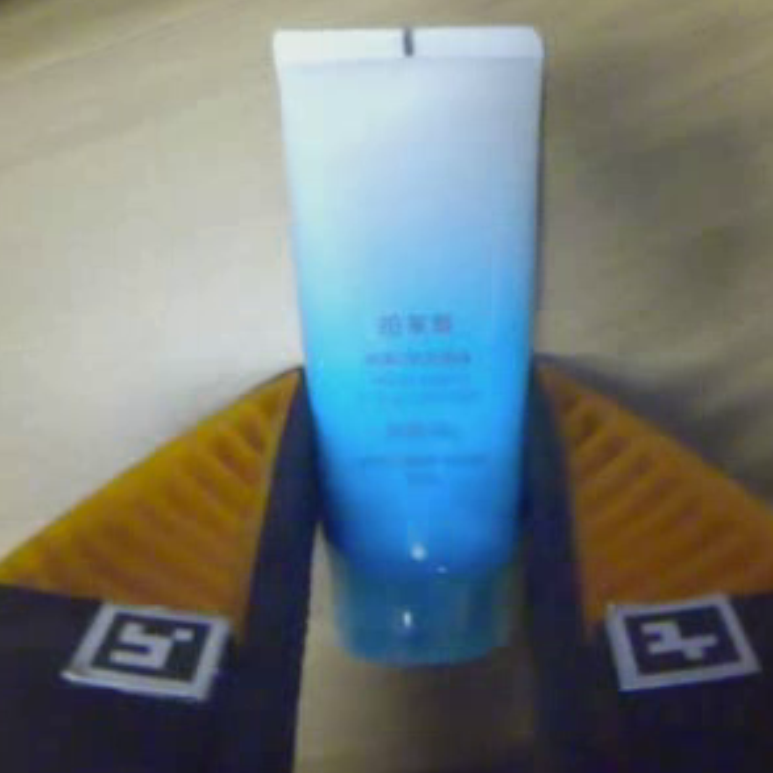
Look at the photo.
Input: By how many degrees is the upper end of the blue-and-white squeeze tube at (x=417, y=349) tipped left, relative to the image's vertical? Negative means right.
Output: 1
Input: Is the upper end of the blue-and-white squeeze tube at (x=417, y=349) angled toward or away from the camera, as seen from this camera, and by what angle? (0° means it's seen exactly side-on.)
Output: 28° toward
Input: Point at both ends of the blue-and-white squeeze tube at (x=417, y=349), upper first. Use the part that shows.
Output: (x=410, y=27) and (x=426, y=665)
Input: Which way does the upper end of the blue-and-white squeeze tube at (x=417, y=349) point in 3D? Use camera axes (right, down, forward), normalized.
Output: (-0.03, -0.90, -0.44)
